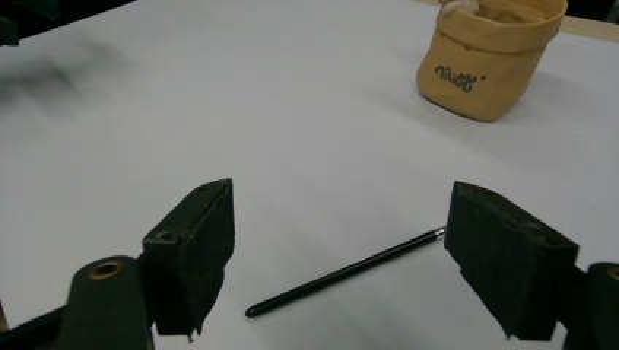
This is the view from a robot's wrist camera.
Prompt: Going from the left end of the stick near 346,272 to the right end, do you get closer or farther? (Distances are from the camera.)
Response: farther

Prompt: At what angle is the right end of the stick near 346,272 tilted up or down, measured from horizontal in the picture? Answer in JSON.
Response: {"direction": "up", "degrees": 23}

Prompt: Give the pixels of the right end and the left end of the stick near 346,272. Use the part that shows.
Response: 446,230 and 245,315

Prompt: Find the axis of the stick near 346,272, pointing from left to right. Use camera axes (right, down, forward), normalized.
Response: x=0.93, y=-0.34, z=0.16

